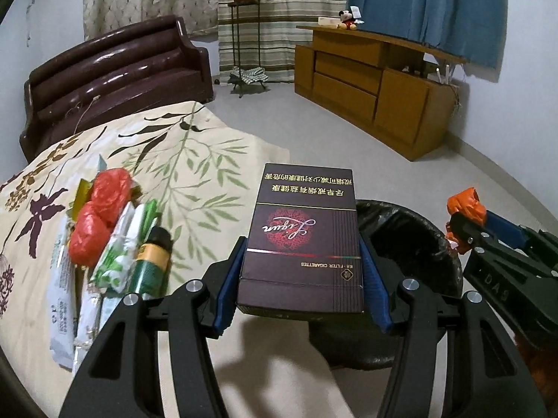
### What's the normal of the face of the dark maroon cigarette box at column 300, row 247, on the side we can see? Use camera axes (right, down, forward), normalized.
(-0.04, -0.57, -0.82)

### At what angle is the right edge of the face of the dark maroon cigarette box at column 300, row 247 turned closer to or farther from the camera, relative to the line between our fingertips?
1° farther

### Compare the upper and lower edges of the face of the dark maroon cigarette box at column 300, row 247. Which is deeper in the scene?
upper

